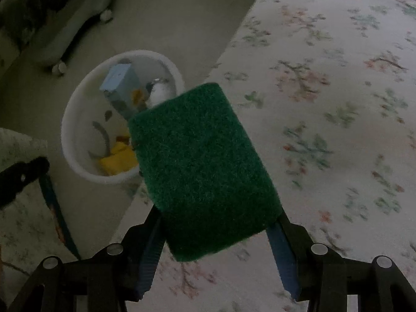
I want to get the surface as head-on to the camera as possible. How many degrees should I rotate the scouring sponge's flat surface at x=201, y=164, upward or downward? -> Turn it 13° down
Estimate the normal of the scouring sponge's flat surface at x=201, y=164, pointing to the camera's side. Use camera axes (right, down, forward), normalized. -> (-0.08, -0.26, -0.96)
